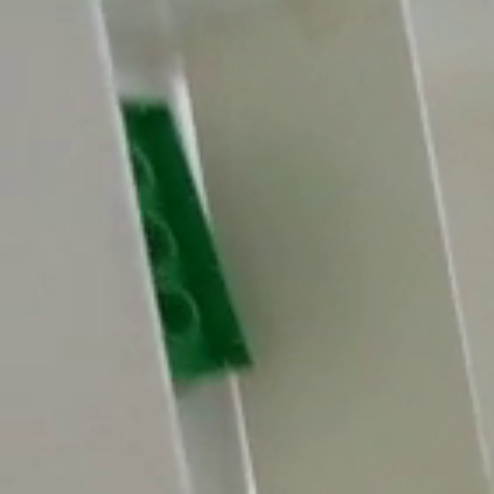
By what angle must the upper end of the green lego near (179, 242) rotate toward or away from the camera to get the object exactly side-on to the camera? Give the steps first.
Ends: upper (144, 101); lower (212, 378)
Axis, lower to upper (right, down, forward): x=-0.18, y=-0.97, z=0.15
Result: turn it 9° toward the camera
